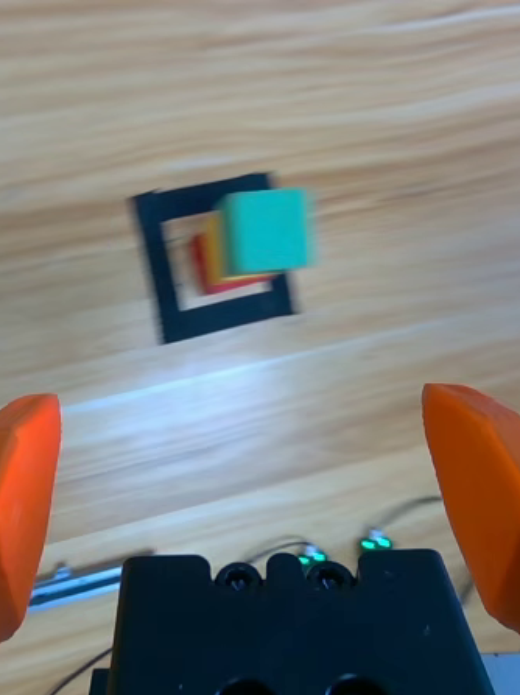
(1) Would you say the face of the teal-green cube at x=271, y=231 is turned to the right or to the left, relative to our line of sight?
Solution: right
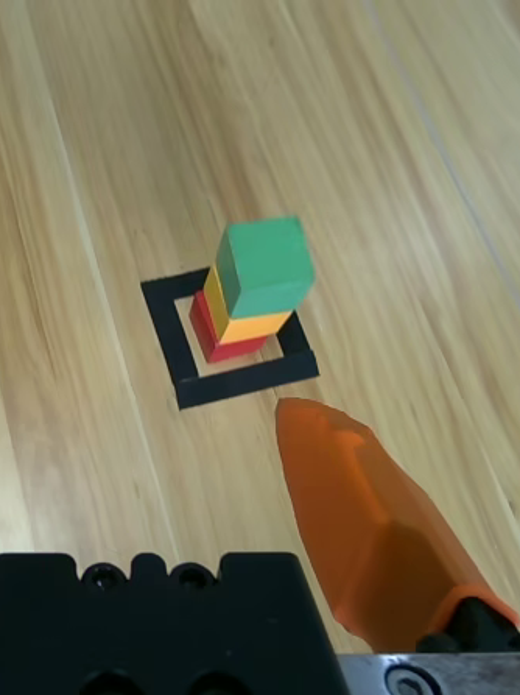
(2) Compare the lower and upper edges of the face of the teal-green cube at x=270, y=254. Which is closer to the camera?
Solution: lower
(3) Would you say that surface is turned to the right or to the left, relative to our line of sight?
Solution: right
